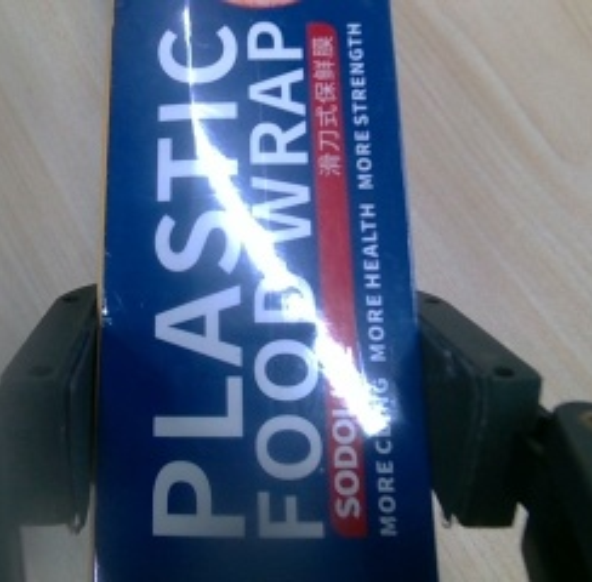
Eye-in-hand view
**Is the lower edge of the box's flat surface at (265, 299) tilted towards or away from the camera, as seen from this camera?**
towards

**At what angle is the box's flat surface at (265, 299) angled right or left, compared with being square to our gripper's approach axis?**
4° left

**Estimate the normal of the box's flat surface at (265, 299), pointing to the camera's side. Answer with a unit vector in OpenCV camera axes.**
x=0.13, y=-0.20, z=-0.97

